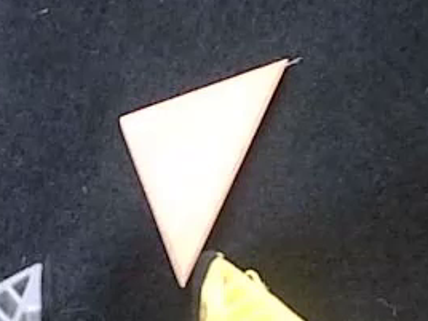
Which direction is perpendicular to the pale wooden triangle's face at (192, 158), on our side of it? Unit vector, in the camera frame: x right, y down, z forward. x=0.17, y=-0.06, z=-0.98
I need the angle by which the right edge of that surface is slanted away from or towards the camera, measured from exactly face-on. 8 degrees away
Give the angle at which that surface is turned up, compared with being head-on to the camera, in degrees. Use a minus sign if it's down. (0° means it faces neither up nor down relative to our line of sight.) 4
